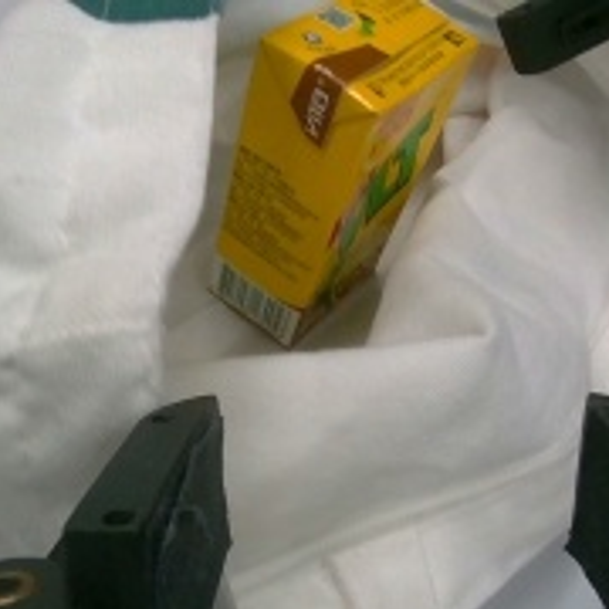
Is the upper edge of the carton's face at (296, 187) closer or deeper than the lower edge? closer
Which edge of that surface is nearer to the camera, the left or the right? right
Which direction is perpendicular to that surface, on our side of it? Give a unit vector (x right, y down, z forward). x=-0.56, y=0.50, z=-0.66
